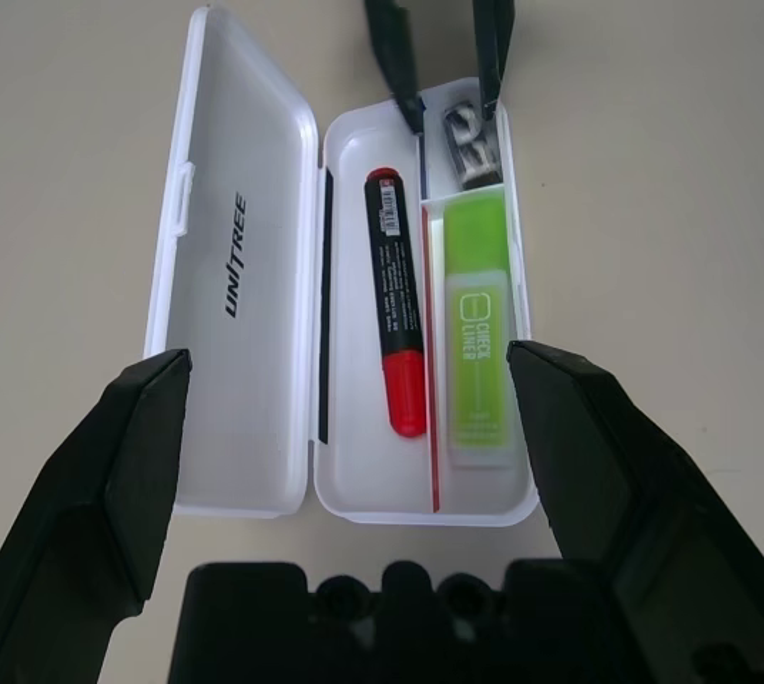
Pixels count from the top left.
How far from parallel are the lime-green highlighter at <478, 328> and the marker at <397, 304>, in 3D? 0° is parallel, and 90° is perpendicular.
7 degrees
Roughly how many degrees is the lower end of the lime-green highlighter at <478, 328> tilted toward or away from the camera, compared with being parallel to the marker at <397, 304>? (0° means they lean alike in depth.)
2 degrees away from the camera
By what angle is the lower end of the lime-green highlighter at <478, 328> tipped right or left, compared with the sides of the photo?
1 degree right
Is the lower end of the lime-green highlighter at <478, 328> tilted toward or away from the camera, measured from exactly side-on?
Toward the camera
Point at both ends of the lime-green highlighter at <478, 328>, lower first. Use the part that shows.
<480, 466> and <476, 189>
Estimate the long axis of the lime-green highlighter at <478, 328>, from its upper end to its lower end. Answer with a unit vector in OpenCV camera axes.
[-0.03, 0.96, -0.28]
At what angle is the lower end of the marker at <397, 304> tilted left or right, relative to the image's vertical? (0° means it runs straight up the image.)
6 degrees right
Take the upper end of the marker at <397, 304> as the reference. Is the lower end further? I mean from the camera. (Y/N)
N
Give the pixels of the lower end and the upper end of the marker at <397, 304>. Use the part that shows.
<409, 437> and <383, 168>
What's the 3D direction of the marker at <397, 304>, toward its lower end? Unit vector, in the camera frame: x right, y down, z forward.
[0.08, 0.94, -0.34]
